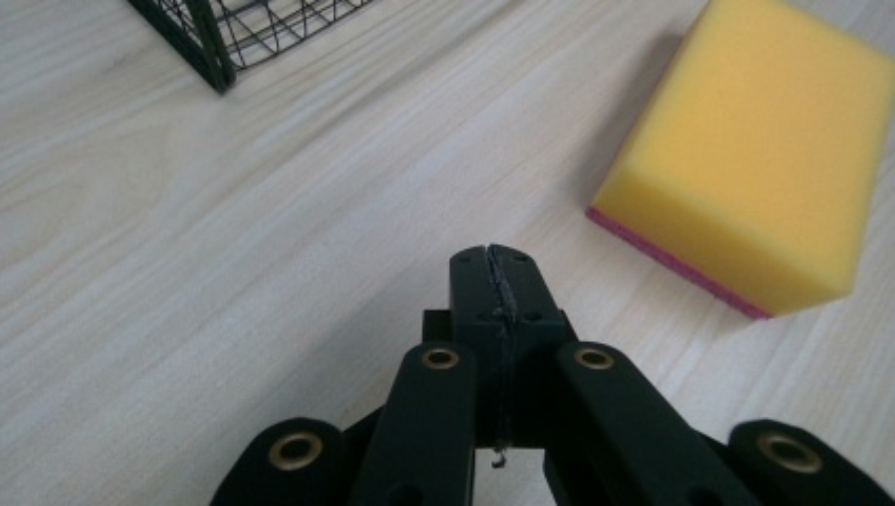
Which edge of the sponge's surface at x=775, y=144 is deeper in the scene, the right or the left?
the right edge
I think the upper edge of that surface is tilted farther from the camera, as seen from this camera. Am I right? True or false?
true
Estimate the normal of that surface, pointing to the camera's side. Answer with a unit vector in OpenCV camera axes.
(0.12, -0.36, -0.92)
